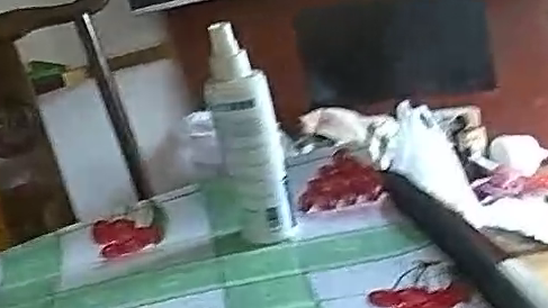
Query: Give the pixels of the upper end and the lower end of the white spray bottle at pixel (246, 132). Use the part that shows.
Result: (218, 23) and (271, 243)
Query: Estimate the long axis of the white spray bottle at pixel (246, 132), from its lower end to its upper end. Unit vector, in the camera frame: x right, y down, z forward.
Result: x=-0.18, y=-0.95, z=-0.25
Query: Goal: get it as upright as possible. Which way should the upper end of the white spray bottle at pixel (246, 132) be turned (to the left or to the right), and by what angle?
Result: 0 degrees
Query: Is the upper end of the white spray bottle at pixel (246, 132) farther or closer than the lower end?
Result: closer
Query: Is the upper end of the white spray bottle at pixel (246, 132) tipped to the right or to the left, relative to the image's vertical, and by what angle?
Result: to the left by 14 degrees
